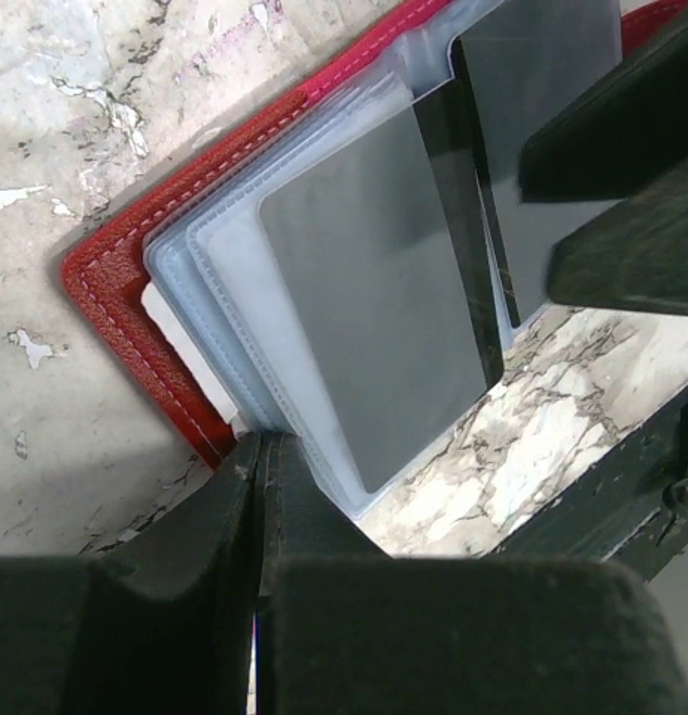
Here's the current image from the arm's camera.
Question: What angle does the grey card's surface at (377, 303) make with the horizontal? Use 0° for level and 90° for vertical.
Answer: 2°

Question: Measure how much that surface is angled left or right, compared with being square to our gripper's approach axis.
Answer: right by 36°

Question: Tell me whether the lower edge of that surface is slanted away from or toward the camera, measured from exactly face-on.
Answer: away from the camera

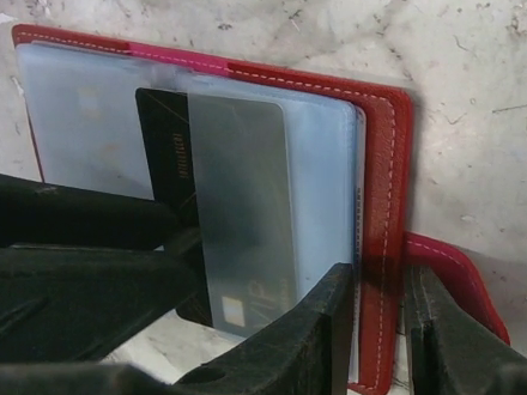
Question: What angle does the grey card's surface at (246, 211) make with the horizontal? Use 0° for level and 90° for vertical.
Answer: 4°

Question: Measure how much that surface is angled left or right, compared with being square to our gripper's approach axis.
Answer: left by 24°

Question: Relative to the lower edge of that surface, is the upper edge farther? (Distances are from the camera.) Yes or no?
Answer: no

